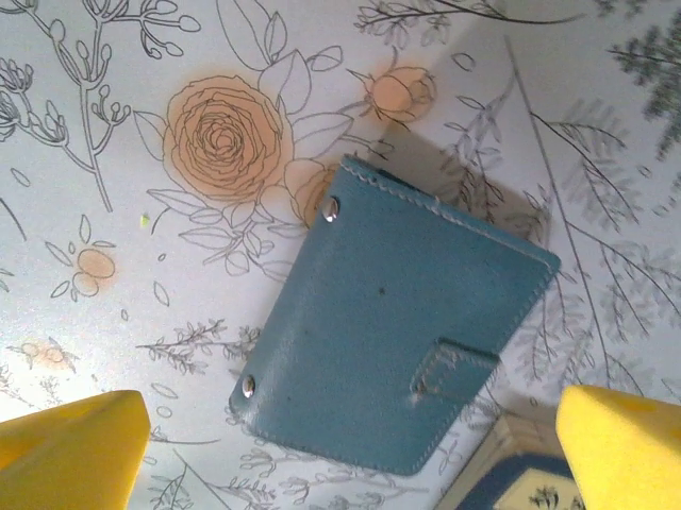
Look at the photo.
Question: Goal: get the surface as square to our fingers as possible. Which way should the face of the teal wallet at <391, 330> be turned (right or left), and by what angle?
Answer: turn it 5 degrees left

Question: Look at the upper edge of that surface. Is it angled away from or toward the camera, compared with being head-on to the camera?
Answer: toward

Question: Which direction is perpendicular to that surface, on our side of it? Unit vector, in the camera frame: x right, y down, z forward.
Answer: (0.07, 0.37, -0.93)

